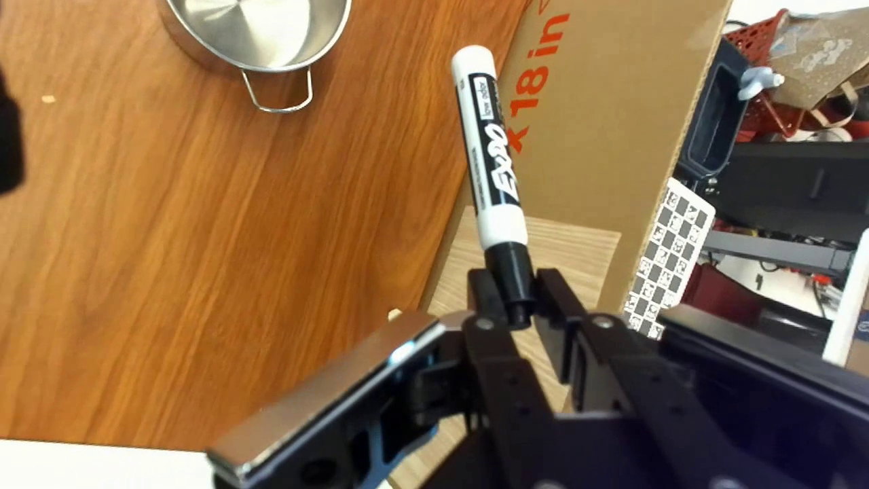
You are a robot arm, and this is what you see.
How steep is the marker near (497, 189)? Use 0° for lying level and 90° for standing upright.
31°.
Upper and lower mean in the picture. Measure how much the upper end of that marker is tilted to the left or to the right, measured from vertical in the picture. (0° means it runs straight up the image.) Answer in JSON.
{"direction": "left", "degrees": 11}
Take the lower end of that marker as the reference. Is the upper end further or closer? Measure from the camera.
Further.
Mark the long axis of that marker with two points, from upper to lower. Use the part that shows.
(469, 46) and (523, 326)
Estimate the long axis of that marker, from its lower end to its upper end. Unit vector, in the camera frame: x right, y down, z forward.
(-0.13, -0.93, 0.35)
